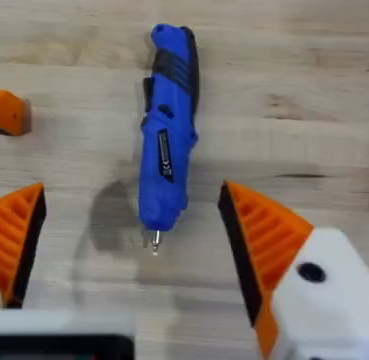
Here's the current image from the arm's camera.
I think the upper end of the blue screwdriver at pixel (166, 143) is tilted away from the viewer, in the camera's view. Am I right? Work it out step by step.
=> Ends: upper (181, 25); lower (152, 254)
Axis, lower to upper (right, down, forward): [0.12, -0.99, 0.11]
Result: yes
